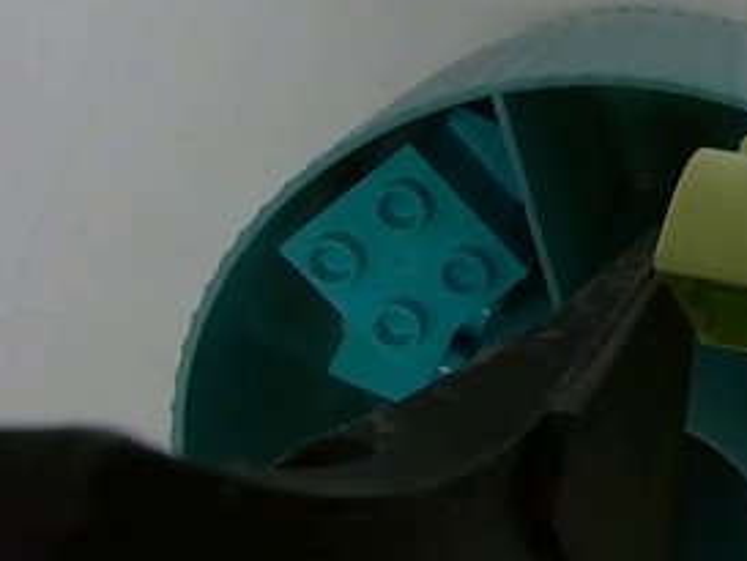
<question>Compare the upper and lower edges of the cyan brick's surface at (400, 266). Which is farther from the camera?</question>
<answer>lower</answer>
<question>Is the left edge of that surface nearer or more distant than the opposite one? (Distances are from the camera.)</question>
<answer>more distant</answer>
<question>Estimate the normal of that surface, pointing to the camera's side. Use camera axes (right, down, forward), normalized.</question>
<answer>[-0.30, 0.37, -0.88]</answer>
